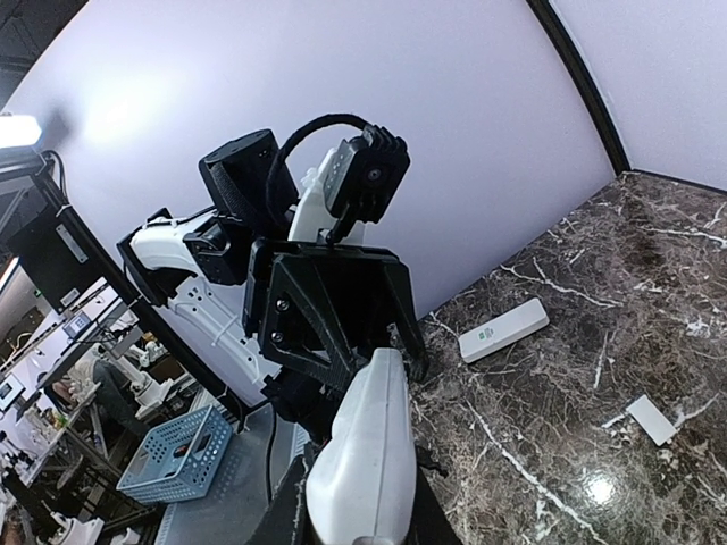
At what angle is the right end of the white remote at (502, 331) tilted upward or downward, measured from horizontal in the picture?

upward by 24 degrees

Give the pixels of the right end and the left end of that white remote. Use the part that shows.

(545, 312) and (459, 349)

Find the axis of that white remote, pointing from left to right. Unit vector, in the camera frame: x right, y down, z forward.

(0.82, -0.43, -0.37)

